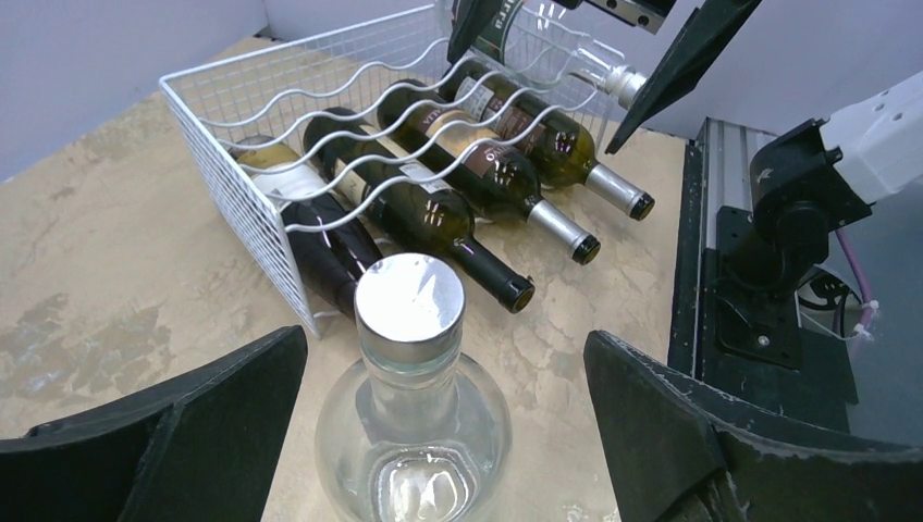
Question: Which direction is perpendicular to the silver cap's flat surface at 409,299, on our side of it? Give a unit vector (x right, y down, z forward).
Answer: (0.07, -0.62, -0.78)

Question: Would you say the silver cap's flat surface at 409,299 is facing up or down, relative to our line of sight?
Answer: Up.

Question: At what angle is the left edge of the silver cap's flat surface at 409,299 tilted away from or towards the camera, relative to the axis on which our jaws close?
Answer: 4° towards.

